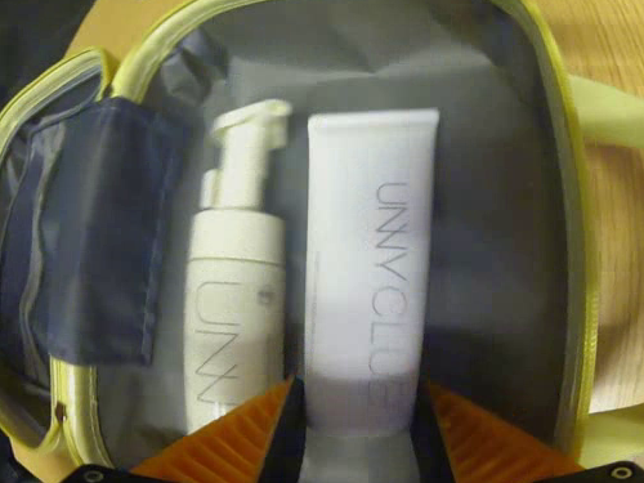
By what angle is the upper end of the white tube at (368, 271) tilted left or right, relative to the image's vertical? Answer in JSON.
{"direction": "right", "degrees": 3}
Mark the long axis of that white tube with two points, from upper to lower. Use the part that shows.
(375, 107) and (359, 436)
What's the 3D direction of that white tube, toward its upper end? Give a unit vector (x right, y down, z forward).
(0.04, -1.00, -0.02)
